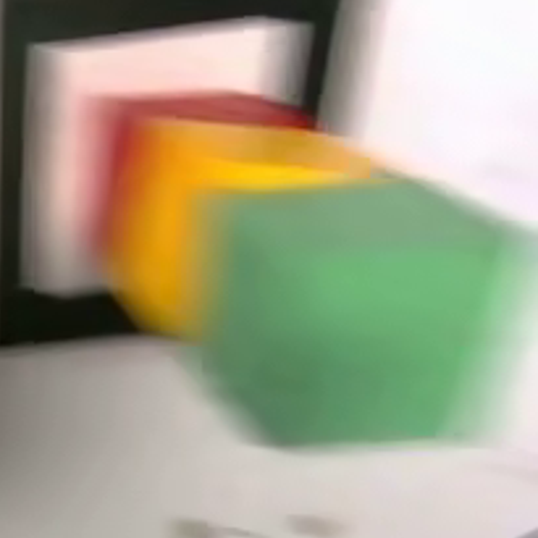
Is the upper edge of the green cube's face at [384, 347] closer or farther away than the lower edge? closer
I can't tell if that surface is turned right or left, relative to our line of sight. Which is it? right
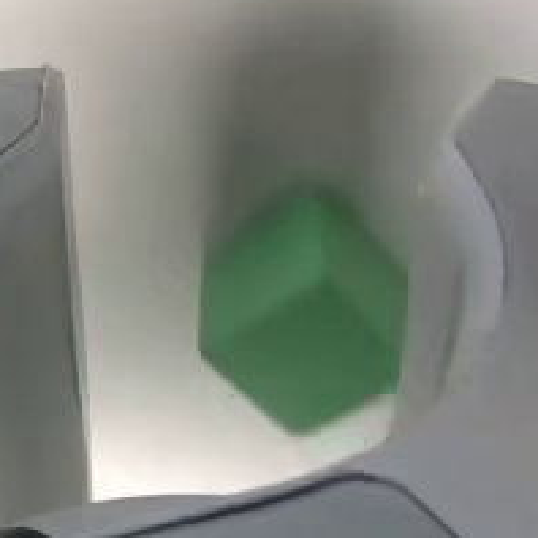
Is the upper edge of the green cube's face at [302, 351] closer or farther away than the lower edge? closer
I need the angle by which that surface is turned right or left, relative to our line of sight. right by 5 degrees
